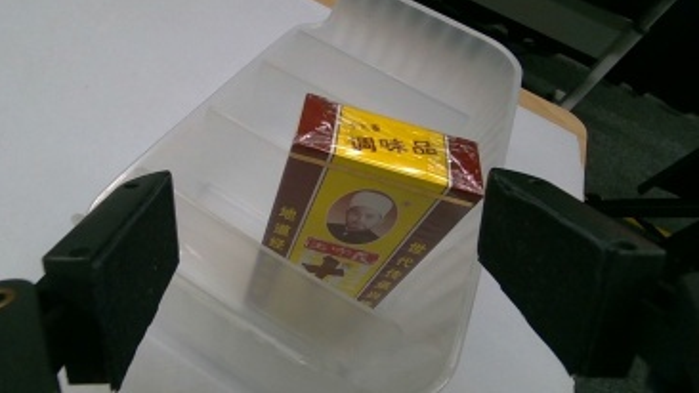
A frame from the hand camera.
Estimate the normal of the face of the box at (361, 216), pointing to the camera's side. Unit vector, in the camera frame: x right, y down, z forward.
(-0.09, 0.78, -0.62)
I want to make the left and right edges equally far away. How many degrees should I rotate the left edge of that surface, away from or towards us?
Turn it 7° towards us
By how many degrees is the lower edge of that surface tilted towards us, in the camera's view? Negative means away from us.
-54
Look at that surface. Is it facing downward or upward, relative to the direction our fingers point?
Down
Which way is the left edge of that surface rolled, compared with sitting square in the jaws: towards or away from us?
Away
